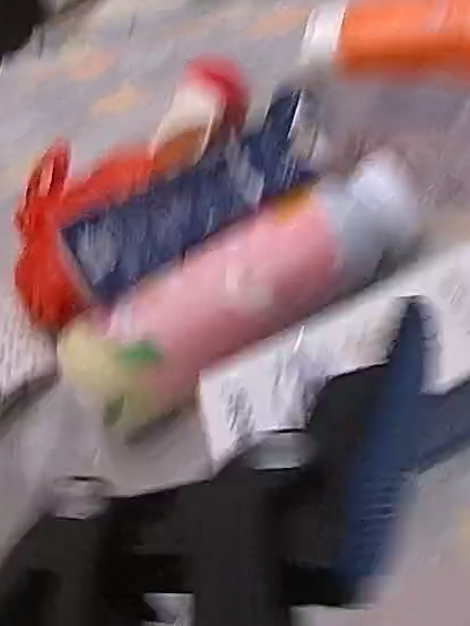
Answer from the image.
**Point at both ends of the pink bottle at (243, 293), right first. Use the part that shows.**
(414, 188) and (76, 400)

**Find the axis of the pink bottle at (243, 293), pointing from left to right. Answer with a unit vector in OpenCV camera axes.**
[0.85, -0.53, -0.01]

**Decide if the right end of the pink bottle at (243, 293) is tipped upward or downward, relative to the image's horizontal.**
upward

